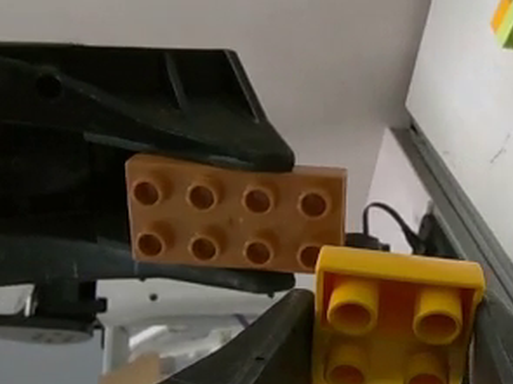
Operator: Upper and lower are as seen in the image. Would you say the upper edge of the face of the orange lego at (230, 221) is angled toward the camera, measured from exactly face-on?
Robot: yes
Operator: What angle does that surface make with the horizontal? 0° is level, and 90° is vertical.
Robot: 63°
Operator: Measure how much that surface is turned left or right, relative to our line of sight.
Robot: left by 24°
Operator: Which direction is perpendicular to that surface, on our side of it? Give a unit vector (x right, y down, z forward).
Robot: x=-0.35, y=0.30, z=-0.89
